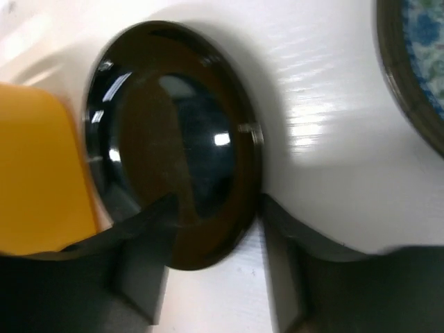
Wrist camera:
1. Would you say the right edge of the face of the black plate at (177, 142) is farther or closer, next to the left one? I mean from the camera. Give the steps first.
Normal (right, down, forward): (-0.57, 0.19, -0.80)
Result: Closer
